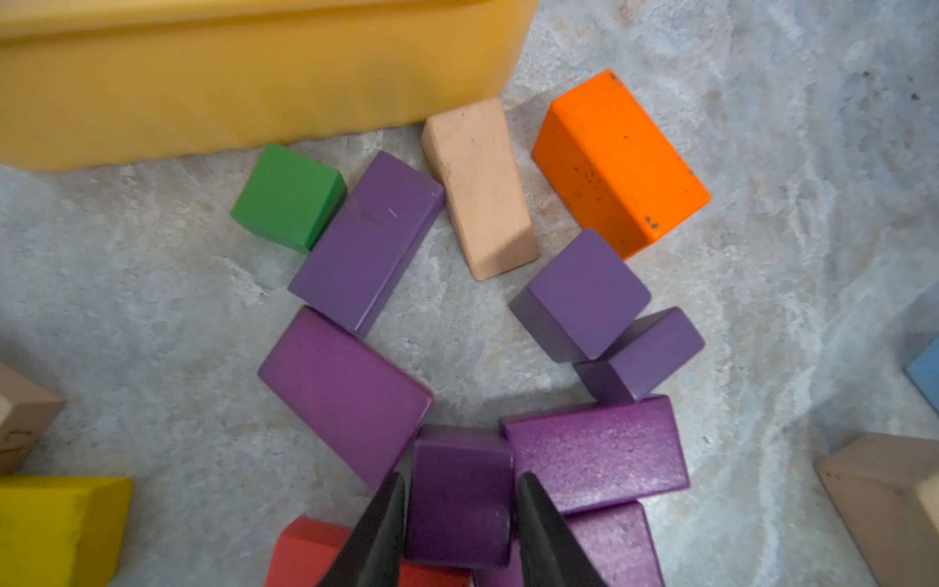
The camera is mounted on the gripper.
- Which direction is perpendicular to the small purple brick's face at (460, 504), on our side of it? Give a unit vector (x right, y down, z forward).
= [0.10, -0.19, -0.98]
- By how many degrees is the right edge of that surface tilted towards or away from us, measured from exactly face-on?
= 4 deg away
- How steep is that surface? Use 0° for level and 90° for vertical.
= 1 deg
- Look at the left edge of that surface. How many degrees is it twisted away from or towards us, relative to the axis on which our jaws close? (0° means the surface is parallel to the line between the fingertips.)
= 5 deg towards
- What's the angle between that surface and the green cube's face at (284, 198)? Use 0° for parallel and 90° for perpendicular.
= 3 deg
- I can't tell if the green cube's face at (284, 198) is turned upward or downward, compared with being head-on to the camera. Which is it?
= up
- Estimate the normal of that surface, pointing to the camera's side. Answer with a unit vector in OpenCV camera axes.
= [0.11, -0.15, -0.98]
